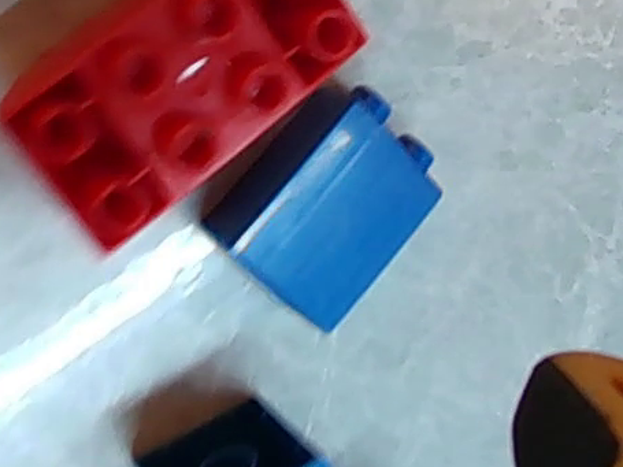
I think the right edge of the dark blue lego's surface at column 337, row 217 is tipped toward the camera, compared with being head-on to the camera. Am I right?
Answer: no
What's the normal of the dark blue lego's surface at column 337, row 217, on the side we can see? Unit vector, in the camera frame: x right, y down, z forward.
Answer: [0.46, 0.27, -0.84]
